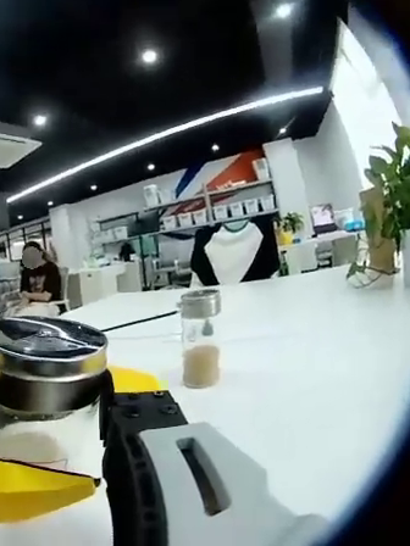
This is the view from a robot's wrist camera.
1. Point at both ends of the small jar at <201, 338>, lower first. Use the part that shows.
<199, 386> and <198, 290>
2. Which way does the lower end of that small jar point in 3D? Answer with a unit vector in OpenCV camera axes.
x=0.13, y=0.98, z=0.15
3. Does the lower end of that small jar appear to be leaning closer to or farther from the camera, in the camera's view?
Farther from the camera.
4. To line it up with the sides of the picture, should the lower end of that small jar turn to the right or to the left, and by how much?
Turn it to the left by 1°.
